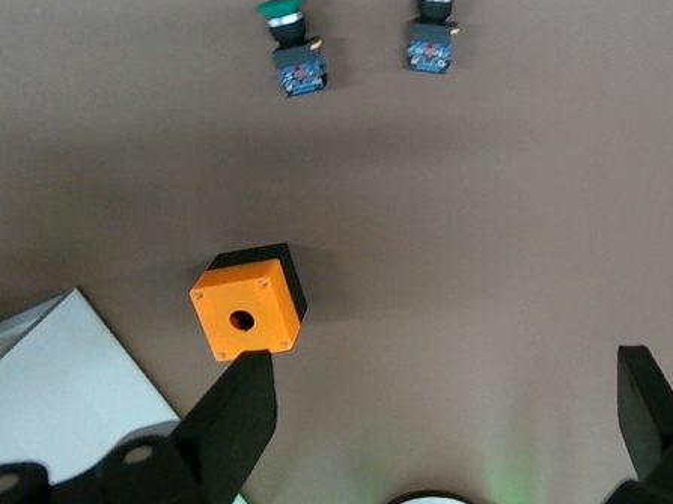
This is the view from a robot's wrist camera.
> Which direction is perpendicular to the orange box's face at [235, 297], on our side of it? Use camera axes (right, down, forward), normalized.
(-0.17, 0.49, -0.86)
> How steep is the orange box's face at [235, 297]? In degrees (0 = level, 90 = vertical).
0 degrees.
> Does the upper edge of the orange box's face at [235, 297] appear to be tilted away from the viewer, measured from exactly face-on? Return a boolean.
False
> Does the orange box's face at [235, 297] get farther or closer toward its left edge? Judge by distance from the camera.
Farther.
